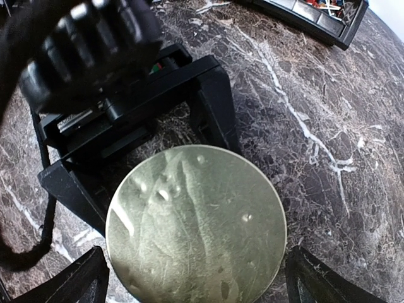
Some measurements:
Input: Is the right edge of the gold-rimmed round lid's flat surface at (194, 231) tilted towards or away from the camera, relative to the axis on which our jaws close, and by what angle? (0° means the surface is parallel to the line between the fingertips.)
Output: 0 deg
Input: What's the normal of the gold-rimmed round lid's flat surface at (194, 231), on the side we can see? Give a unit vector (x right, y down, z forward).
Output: (0.03, -0.31, -0.95)
